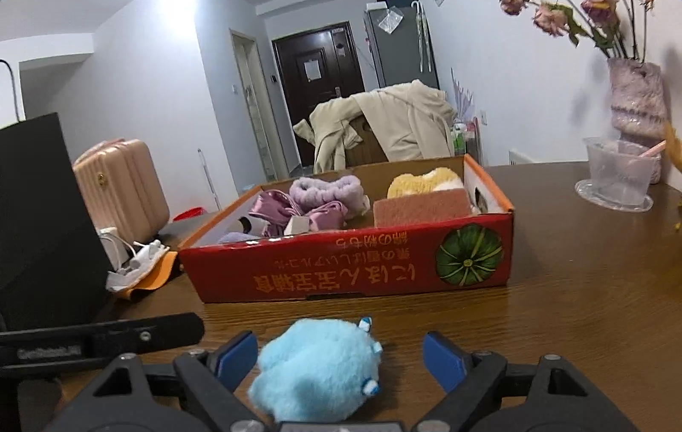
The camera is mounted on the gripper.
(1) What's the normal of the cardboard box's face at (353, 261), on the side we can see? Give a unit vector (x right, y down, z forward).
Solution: [-0.18, 0.43, -0.88]
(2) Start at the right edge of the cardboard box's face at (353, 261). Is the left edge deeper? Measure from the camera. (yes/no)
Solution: yes
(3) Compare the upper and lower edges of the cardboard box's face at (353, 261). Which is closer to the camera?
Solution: upper
